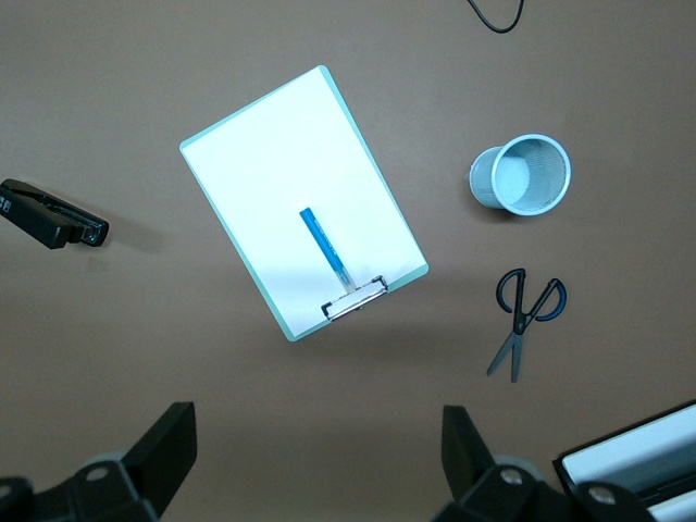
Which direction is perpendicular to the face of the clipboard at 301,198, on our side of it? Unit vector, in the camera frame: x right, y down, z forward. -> x=-0.01, y=0.13, z=-0.99
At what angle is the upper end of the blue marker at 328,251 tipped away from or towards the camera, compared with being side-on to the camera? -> 7° towards
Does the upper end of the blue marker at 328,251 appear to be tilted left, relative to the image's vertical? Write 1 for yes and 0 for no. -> 1
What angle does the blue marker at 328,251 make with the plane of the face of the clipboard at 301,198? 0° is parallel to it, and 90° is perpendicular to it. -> 4°
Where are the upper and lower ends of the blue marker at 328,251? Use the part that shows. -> 303,210 and 352,291
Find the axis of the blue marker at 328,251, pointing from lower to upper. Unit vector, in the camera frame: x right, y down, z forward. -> x=-0.51, y=-0.84, z=-0.17
